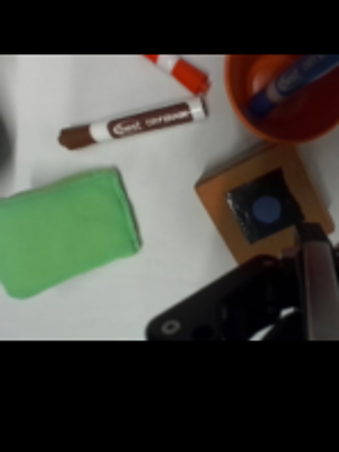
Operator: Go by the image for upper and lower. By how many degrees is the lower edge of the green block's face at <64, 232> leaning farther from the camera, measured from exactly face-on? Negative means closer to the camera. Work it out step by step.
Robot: Normal (right, down, forward): x=0.27, y=0.10, z=-0.96
Result: 7
